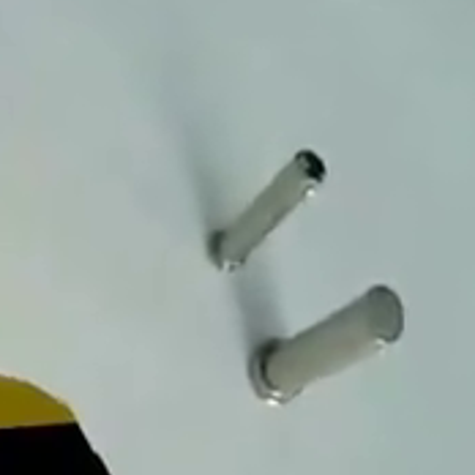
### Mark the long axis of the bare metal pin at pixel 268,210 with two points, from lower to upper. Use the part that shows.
215,262 and 318,156

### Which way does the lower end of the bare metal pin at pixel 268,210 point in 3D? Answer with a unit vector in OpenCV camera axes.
x=-0.51, y=0.46, z=0.73

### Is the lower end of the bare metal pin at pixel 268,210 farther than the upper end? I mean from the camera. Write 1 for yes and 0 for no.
1

